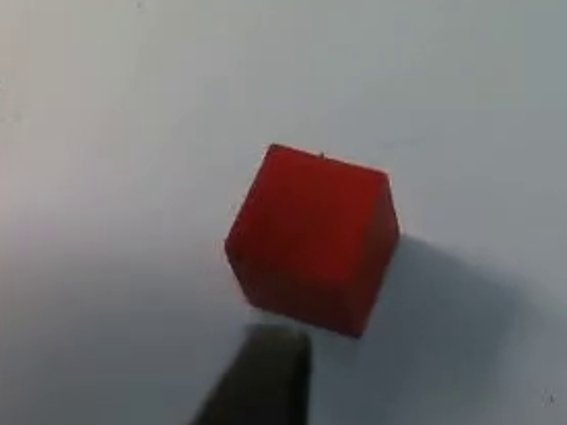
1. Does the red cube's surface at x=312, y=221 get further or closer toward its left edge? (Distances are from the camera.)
Further.
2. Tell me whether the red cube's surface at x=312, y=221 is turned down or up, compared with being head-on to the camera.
Up.
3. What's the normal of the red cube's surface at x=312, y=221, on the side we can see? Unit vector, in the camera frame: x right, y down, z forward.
x=-0.17, y=-0.47, z=-0.86
